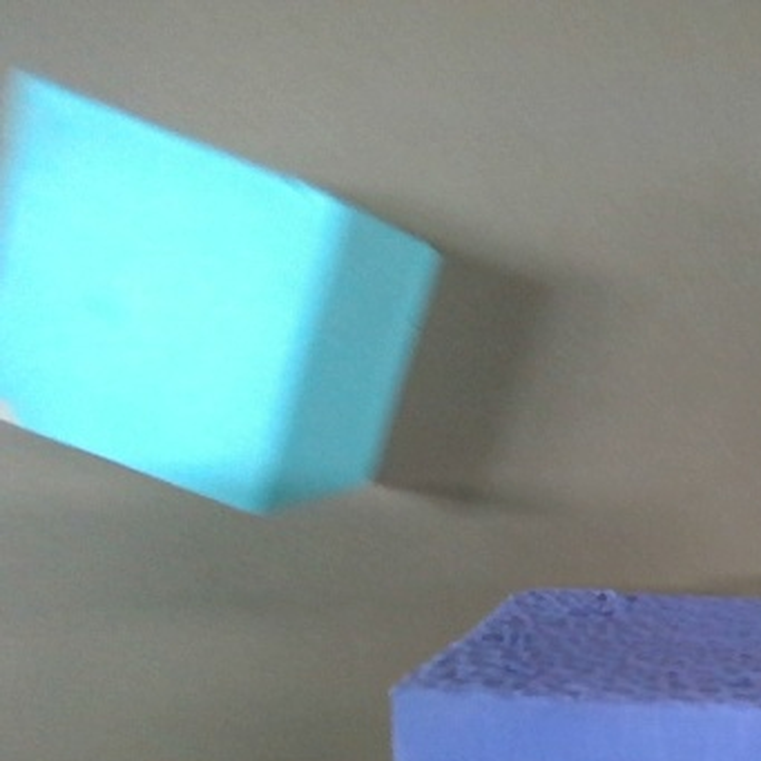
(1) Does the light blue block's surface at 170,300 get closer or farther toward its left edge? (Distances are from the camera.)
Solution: Farther.
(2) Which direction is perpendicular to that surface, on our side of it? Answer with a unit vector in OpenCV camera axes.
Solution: x=-0.35, y=0.01, z=-0.94
